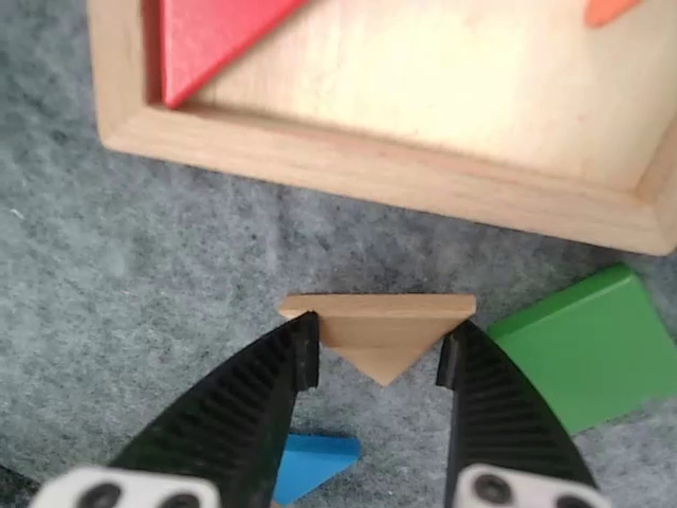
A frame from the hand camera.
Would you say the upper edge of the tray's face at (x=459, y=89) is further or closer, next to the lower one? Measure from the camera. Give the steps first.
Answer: Normal (right, down, forward): [-0.06, 0.51, -0.86]
Result: Closer.
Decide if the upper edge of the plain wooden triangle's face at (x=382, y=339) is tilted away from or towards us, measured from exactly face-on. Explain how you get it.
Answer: Normal (right, down, forward): [-0.14, 0.55, -0.82]
Result: Towards.
